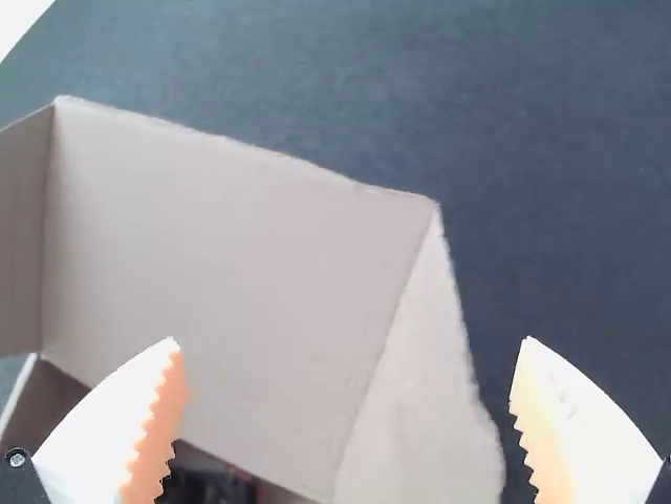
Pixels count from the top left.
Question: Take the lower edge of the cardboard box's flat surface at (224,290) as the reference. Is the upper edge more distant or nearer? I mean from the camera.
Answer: Nearer.

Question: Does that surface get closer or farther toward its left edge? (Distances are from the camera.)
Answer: Farther.

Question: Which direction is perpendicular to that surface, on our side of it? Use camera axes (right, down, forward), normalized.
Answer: [-0.25, 0.18, -0.95]

